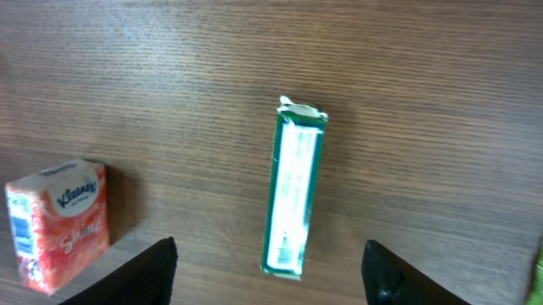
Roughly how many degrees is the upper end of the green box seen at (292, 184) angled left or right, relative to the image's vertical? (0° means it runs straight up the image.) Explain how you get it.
Ends: upper (304, 98); lower (279, 276)
Result: Right by 8 degrees
